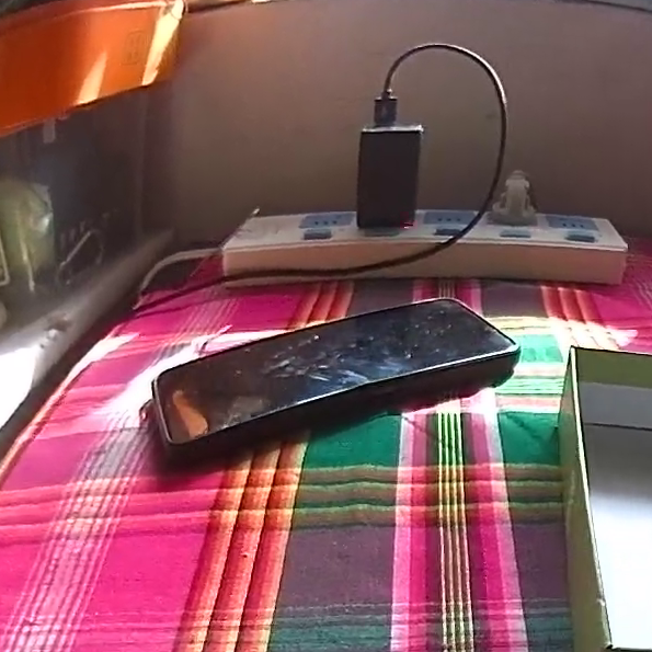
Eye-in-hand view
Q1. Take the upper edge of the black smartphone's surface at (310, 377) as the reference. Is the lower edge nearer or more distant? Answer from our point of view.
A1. nearer

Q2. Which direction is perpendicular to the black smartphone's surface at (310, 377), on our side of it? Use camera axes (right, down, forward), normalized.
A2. [-0.08, -0.91, -0.40]

